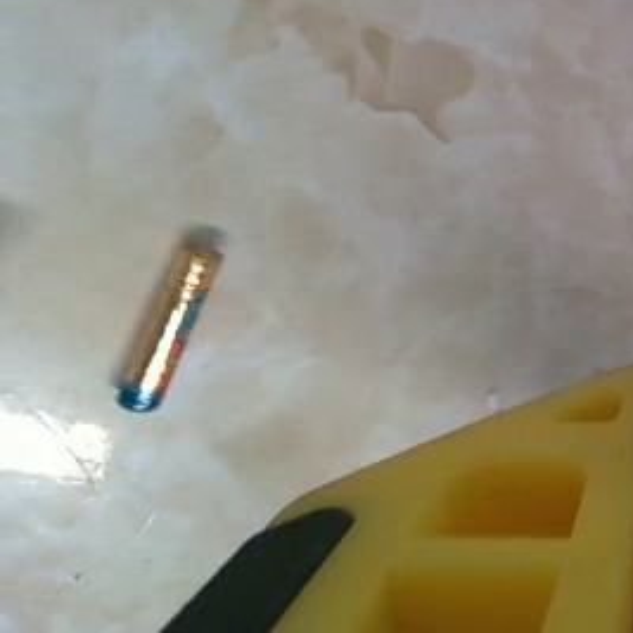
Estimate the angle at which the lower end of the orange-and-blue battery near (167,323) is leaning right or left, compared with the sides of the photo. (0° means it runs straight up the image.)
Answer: 23° left.
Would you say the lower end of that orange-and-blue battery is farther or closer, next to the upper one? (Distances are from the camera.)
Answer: Farther.
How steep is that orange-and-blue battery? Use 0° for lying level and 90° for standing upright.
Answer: 2°.
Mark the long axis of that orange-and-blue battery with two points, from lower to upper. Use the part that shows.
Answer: (130,410) and (202,241)
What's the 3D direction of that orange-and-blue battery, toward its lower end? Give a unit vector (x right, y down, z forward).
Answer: x=-0.32, y=0.90, z=0.30
